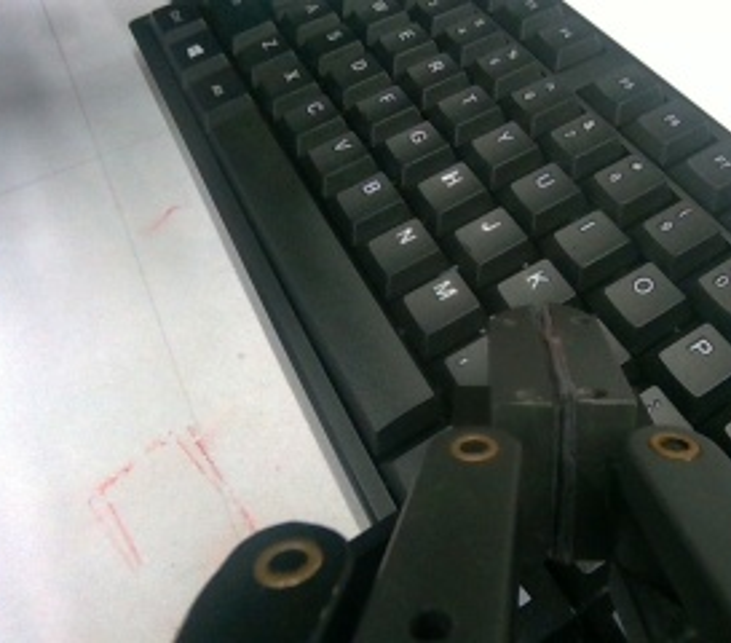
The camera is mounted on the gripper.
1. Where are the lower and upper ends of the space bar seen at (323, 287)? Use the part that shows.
(411, 438) and (226, 119)
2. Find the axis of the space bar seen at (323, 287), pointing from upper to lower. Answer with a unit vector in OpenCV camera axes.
(0.42, 0.71, -0.56)
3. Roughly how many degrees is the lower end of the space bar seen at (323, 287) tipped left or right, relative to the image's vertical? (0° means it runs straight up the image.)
30 degrees right
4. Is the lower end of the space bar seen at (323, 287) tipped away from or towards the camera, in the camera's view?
towards
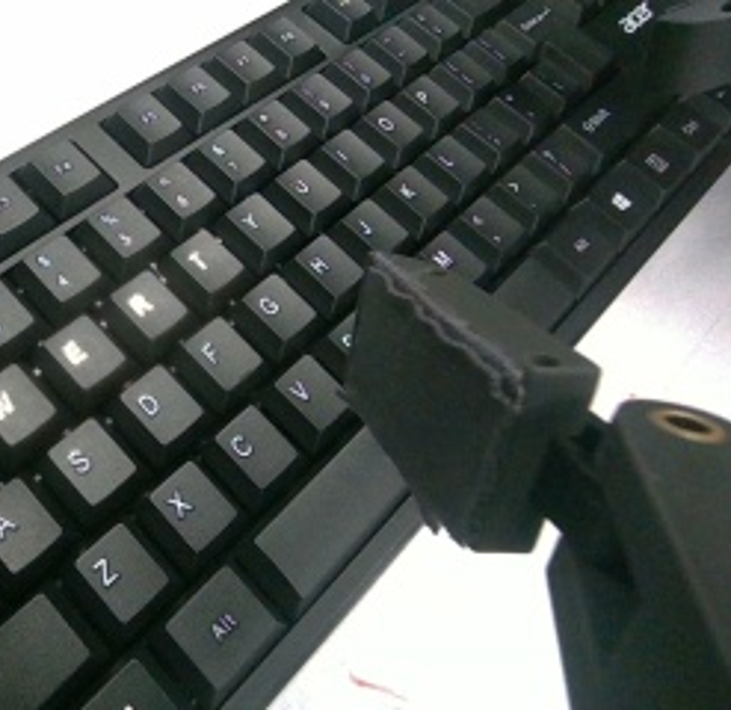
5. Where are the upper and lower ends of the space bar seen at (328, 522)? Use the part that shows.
(393, 452) and (264, 591)
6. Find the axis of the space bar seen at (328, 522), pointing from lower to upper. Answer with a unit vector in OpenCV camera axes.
(0.54, -0.55, 0.64)
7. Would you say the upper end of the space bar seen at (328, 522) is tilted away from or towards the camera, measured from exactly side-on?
away
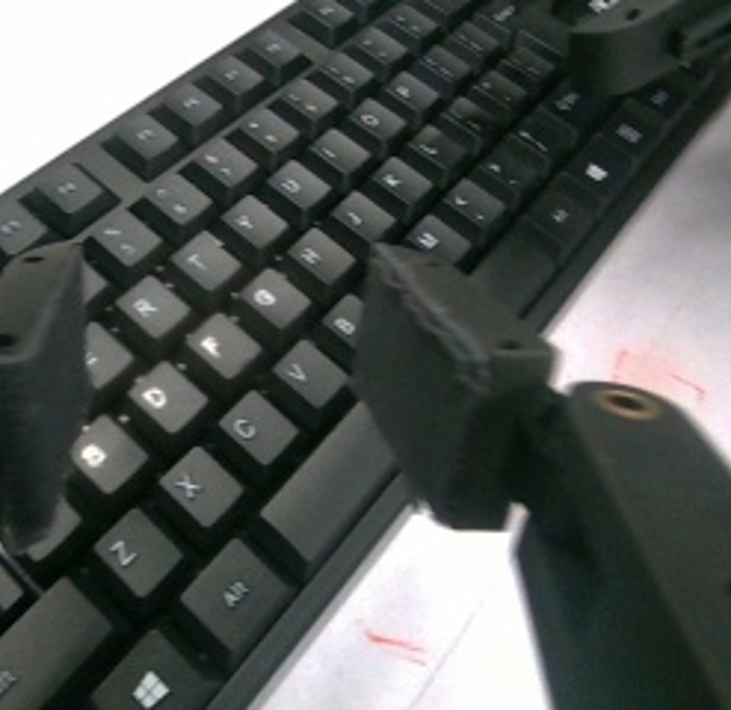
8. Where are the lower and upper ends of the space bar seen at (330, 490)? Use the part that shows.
(276, 563) and (383, 418)
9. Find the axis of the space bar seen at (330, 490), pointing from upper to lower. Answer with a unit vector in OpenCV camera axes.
(-0.50, 0.65, -0.57)
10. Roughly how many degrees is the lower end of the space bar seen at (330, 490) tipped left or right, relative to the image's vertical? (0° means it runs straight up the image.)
36 degrees left
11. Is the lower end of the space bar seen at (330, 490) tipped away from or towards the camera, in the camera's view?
towards
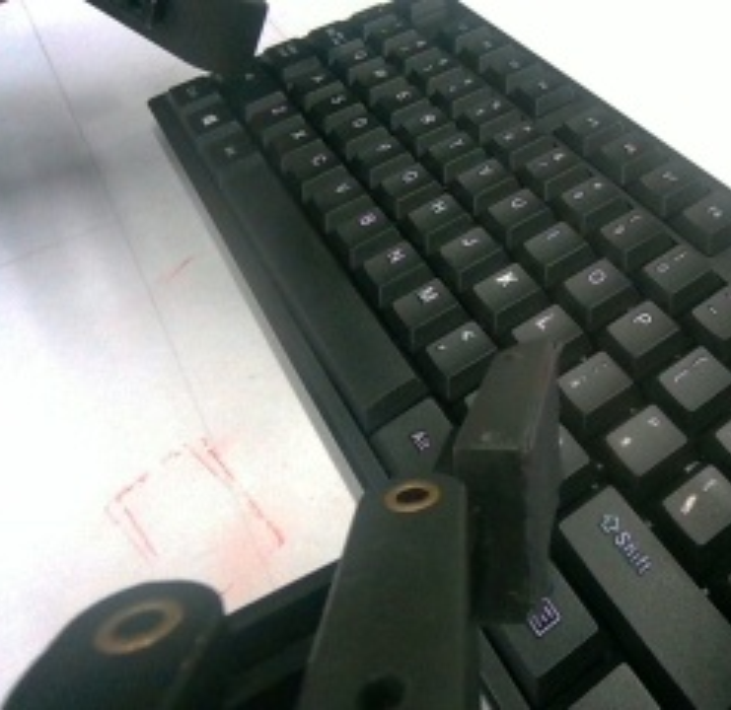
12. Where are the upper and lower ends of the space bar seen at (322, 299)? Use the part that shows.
(239, 169) and (397, 415)
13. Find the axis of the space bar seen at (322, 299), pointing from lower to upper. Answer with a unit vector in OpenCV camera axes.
(-0.38, -0.62, 0.68)
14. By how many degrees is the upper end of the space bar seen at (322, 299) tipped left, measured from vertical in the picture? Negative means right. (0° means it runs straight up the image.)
33
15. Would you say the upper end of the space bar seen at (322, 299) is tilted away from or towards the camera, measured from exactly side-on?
away
